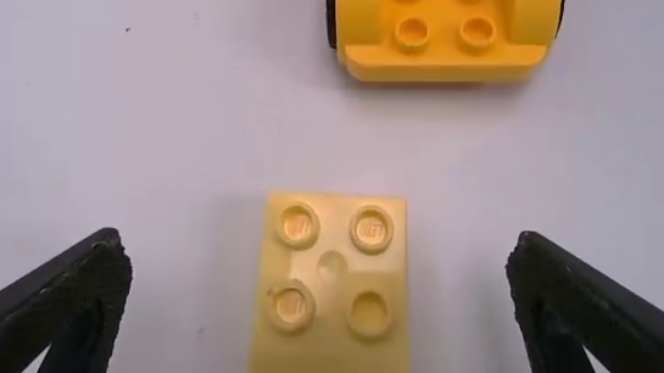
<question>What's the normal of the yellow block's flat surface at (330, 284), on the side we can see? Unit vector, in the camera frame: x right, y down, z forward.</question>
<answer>(-0.03, -0.25, -0.97)</answer>
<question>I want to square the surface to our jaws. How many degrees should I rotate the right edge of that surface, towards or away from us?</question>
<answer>Turn it away from us by 4°.</answer>
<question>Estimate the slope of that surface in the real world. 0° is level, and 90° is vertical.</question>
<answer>1°.</answer>
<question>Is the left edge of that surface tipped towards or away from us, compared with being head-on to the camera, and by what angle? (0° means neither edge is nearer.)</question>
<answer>Away by 2°.</answer>
